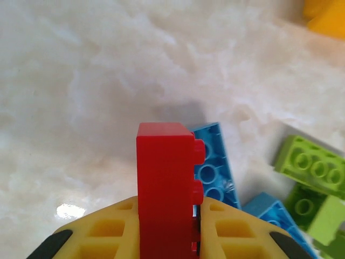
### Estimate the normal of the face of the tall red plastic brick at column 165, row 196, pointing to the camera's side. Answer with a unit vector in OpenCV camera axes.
(0.09, 0.18, -0.98)

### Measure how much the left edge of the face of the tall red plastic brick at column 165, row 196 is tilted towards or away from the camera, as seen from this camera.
Towards by 4 deg

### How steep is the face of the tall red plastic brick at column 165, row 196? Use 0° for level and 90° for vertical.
9 deg

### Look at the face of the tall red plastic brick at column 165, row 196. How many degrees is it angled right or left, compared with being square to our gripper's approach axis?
Right by 5 deg

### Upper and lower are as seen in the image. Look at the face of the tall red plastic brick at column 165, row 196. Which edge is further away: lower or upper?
Lower

